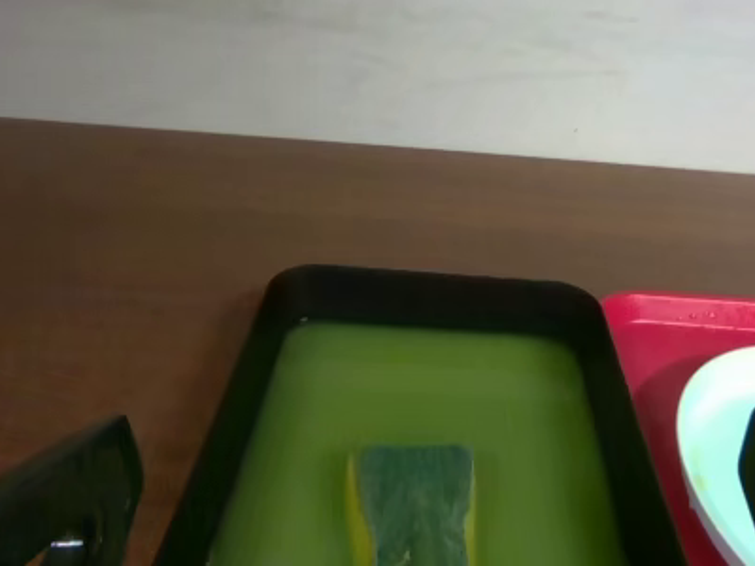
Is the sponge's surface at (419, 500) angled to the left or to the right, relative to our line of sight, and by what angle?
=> 4° to the right
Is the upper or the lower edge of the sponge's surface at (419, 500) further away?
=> The upper edge
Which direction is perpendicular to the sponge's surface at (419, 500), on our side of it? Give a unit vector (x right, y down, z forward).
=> (0.03, -0.81, -0.58)
